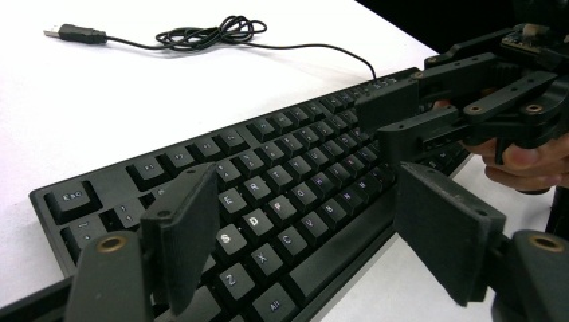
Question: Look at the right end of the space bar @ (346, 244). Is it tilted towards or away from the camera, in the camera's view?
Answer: away

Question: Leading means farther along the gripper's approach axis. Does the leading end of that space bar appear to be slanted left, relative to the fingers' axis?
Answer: no

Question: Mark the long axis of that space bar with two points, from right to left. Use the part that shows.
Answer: (399, 194) and (292, 295)

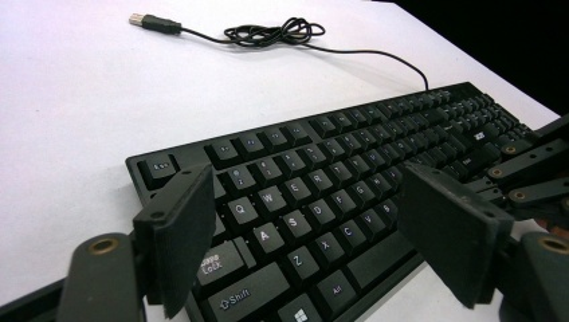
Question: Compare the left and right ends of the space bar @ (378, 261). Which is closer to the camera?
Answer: left

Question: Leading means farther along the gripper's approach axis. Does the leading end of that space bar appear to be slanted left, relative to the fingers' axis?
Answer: no

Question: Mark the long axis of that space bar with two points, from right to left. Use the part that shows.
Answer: (405, 238) and (350, 283)

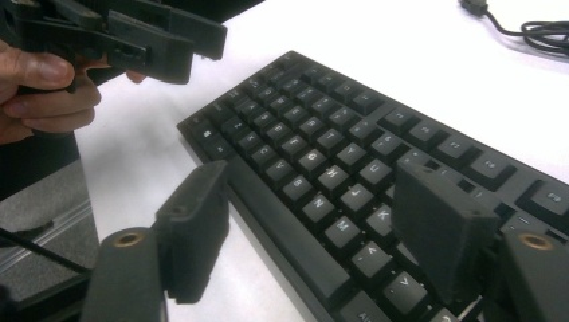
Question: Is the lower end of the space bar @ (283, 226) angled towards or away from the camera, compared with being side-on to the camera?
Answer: towards

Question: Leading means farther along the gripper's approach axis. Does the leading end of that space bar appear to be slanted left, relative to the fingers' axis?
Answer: yes

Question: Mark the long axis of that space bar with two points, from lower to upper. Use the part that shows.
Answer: (342, 297) and (229, 161)

